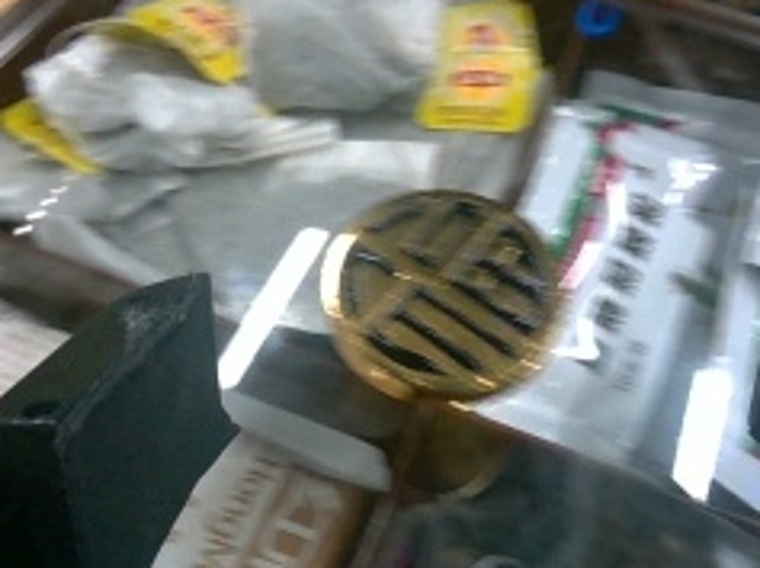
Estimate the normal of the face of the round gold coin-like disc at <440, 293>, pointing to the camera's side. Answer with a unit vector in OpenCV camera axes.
[-0.01, -0.50, -0.87]

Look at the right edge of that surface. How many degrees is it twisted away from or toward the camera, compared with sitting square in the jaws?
3° away.

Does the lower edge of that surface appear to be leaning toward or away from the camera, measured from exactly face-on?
Toward.

